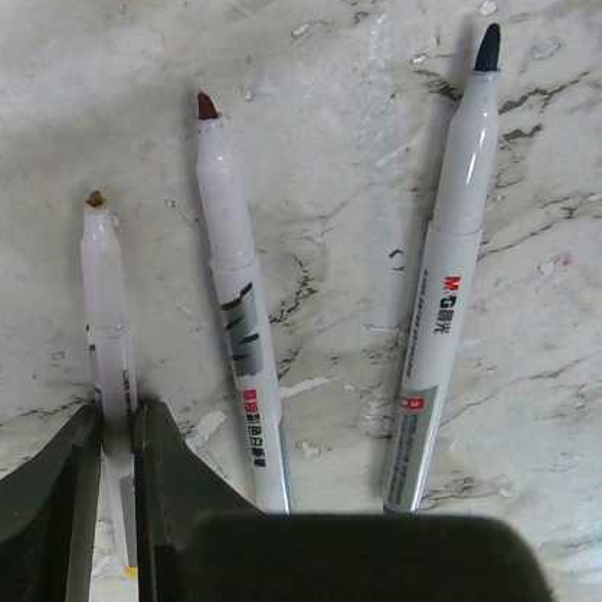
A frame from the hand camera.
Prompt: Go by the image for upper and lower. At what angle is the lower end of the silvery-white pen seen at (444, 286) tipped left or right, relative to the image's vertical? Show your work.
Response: Ends: lower (400, 515); upper (493, 23)
Result: 11 degrees left

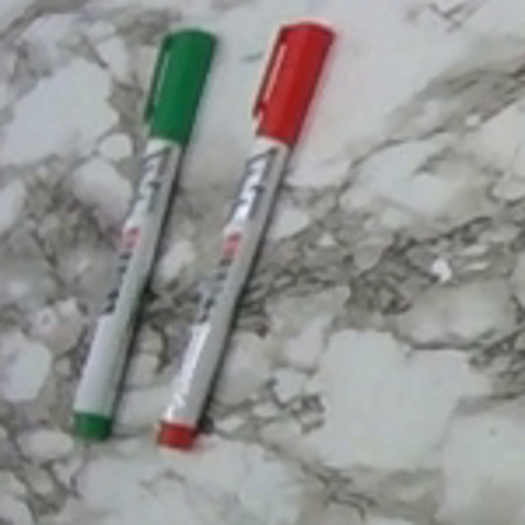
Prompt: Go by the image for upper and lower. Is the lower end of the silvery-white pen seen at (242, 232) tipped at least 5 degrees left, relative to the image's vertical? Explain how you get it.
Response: Ends: lower (174, 448); upper (310, 21)
Result: Yes

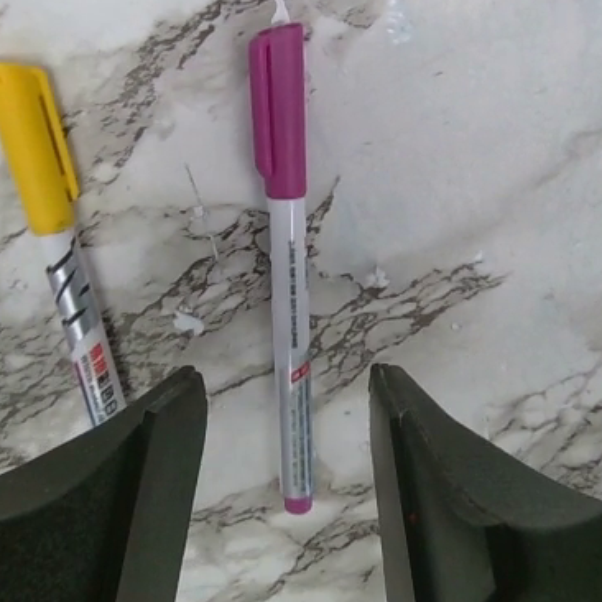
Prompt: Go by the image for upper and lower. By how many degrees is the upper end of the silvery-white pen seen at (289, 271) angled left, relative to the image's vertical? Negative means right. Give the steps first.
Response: Ends: upper (277, 24); lower (300, 512)
Result: 3

